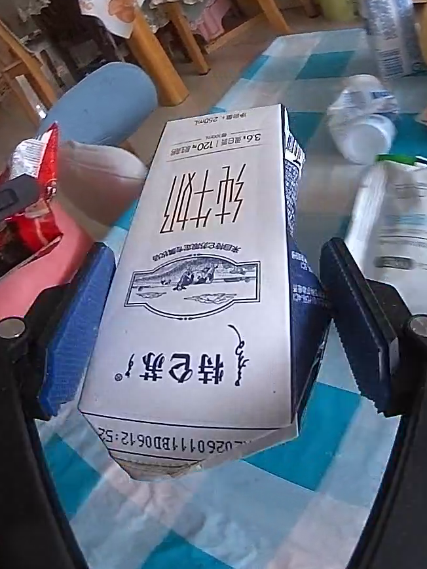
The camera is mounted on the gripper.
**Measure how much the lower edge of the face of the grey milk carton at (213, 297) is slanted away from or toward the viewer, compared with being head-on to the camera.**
29° toward

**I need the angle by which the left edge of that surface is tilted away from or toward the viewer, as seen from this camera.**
17° away

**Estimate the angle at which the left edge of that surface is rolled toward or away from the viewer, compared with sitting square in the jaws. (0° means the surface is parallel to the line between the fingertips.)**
14° away

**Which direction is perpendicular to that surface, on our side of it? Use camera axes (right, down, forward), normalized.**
(-0.25, -0.50, -0.83)

